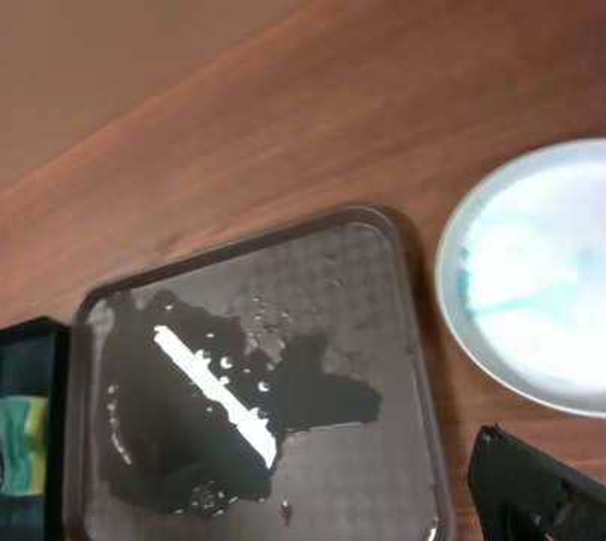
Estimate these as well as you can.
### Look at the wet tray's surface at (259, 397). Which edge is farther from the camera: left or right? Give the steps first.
Normal (right, down, forward): [-0.43, -0.27, -0.86]
Result: The left edge.

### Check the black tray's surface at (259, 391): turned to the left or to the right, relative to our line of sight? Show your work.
Normal (right, down, forward): [-0.42, -0.27, -0.87]
Result: To the left.

